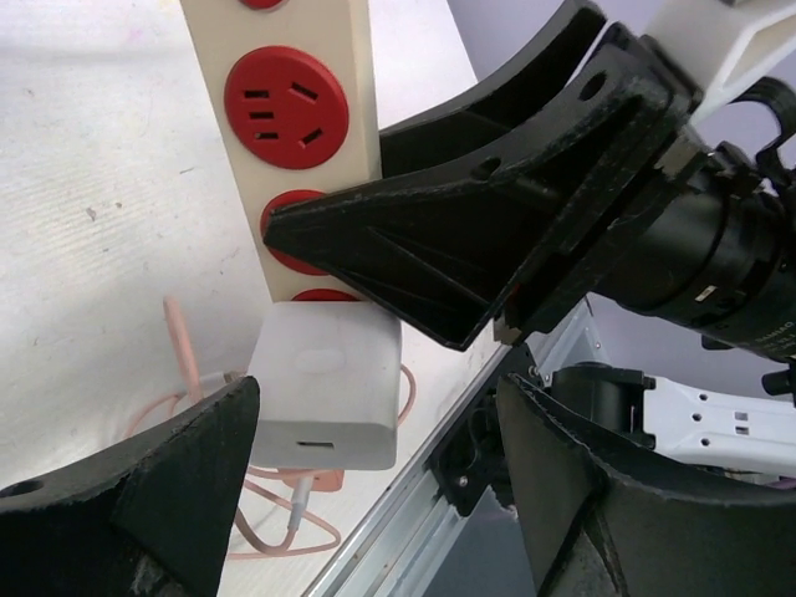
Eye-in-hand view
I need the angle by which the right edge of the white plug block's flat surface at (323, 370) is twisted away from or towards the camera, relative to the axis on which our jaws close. towards by 1°
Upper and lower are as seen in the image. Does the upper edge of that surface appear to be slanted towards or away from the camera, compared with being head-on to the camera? away
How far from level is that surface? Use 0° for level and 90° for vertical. 54°
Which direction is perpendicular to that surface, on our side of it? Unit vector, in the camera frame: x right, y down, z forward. [-0.01, -0.71, -0.70]
